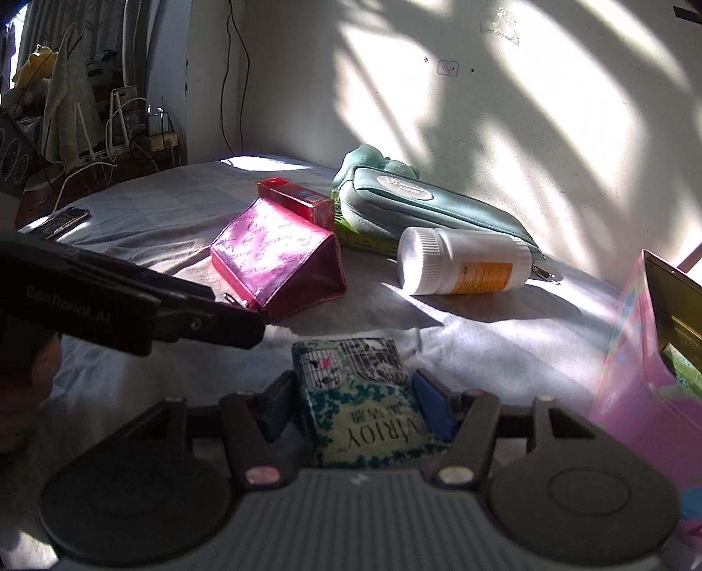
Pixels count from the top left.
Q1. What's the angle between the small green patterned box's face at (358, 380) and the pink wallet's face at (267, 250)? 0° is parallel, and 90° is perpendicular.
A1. 37 degrees

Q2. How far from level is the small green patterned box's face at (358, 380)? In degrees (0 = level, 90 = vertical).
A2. 4 degrees

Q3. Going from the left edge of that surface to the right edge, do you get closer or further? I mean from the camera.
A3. further

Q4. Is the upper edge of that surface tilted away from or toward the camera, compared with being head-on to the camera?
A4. away

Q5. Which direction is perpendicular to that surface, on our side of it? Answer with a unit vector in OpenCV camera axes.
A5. [0.14, -0.82, -0.56]

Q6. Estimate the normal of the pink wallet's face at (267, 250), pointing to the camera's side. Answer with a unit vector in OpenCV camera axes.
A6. [-0.35, -0.50, -0.79]

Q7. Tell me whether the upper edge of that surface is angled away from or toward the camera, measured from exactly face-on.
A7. away

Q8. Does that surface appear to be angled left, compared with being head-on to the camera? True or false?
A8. true

